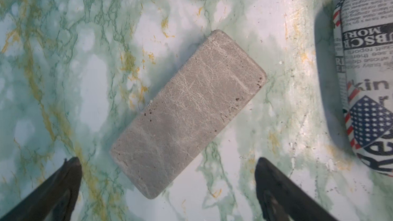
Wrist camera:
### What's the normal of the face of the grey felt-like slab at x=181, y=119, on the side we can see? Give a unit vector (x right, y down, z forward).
[0.03, 0.21, -0.98]

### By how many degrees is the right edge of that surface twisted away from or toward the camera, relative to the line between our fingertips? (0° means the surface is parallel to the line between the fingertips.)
8 degrees toward the camera

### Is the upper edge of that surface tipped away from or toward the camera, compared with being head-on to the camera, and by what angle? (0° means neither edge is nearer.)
15 degrees toward the camera

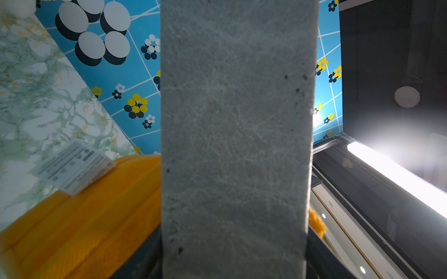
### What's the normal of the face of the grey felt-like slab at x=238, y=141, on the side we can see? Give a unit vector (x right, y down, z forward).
[-0.07, 0.13, -0.99]

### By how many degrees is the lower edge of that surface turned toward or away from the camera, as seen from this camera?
8 degrees away from the camera

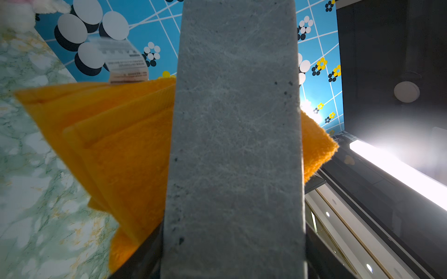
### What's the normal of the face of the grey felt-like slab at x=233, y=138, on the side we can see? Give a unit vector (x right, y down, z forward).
[-0.06, -0.10, -0.99]

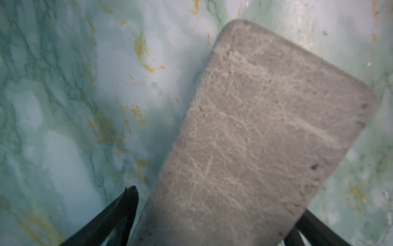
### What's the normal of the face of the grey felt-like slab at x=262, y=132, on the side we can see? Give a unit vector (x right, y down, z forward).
[-0.15, 0.21, -0.97]

